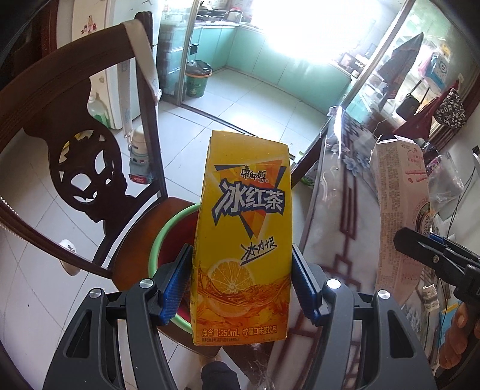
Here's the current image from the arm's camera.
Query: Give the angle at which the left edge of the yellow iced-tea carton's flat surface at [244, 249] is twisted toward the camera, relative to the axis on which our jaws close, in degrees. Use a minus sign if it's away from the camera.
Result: 13
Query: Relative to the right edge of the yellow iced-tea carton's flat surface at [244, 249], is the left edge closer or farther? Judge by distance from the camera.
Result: Closer.
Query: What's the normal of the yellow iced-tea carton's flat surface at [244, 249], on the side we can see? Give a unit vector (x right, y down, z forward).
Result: x=0.24, y=-0.27, z=-0.93
